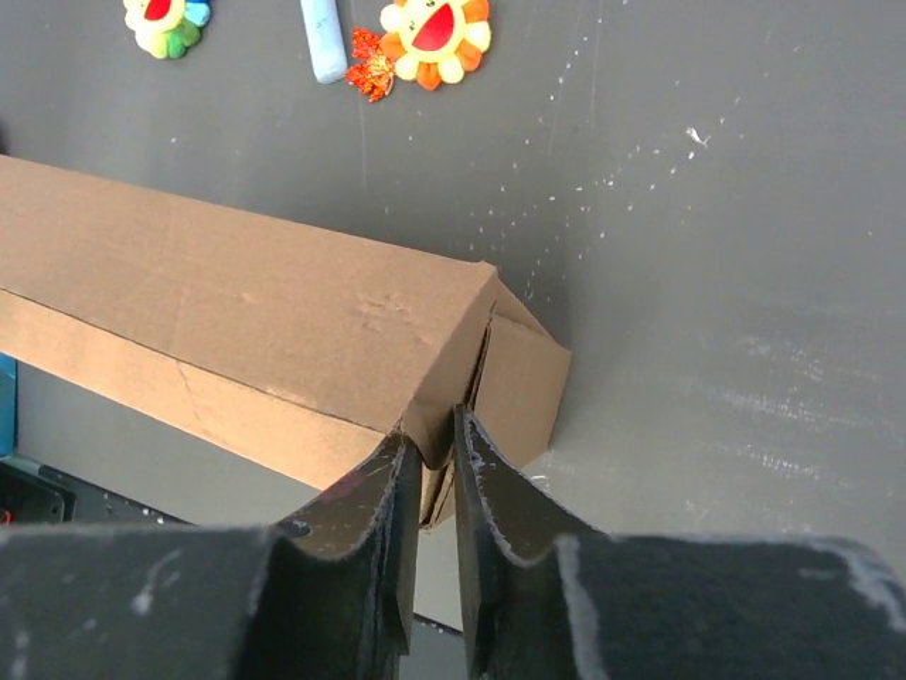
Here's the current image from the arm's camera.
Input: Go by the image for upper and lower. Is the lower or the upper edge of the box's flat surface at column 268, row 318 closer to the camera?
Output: The lower edge
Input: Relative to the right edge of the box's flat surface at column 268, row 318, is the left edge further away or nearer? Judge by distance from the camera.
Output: Further away
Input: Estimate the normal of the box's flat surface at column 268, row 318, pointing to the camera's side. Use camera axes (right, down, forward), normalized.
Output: x=-0.18, y=-0.51, z=-0.84
